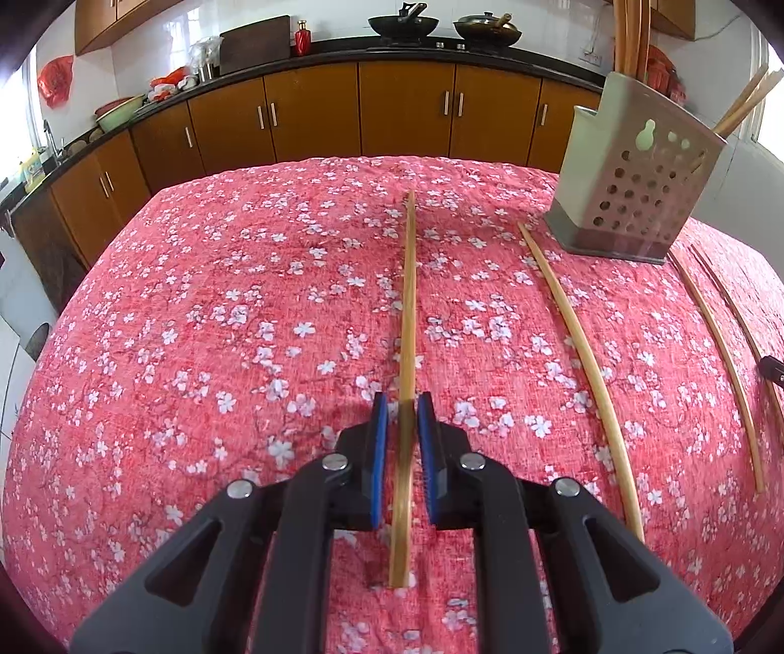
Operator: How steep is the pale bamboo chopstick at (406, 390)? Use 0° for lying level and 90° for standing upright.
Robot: 1°
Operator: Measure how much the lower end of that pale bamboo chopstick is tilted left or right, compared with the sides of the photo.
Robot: Left by 2°
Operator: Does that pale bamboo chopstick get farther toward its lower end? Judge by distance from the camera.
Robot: No
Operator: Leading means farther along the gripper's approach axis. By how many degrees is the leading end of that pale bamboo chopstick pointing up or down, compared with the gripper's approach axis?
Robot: Up by 36°
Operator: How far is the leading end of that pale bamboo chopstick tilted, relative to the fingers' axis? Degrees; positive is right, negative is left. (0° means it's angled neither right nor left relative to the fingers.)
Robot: 3
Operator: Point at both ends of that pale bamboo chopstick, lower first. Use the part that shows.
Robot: (400, 587) and (411, 190)
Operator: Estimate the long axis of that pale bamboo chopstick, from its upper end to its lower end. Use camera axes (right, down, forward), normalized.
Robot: x=-0.05, y=0.77, z=-0.63
